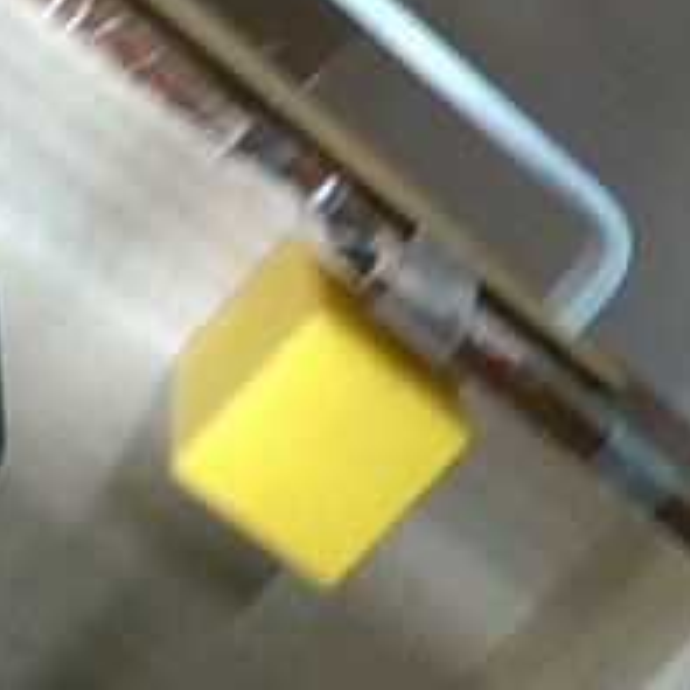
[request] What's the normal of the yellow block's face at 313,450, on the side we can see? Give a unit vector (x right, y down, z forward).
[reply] x=0.08, y=0.46, z=-0.88
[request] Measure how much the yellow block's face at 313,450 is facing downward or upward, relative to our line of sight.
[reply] down by 31 degrees
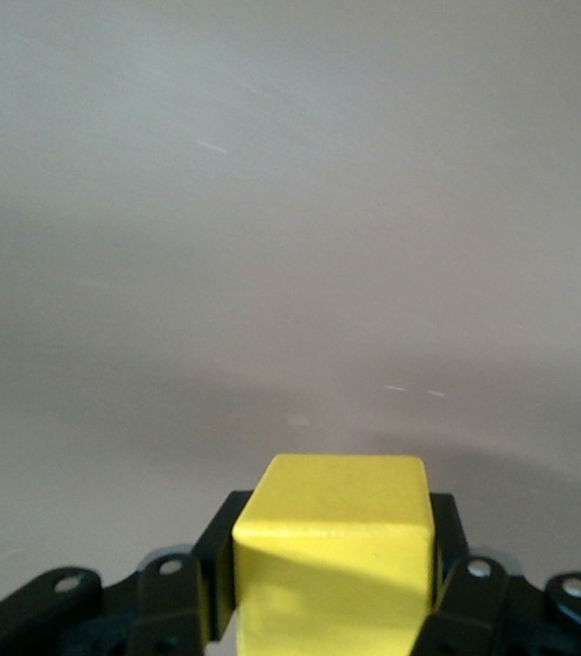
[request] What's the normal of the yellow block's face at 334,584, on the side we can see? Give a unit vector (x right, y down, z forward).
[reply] x=-0.16, y=0.09, z=-0.98
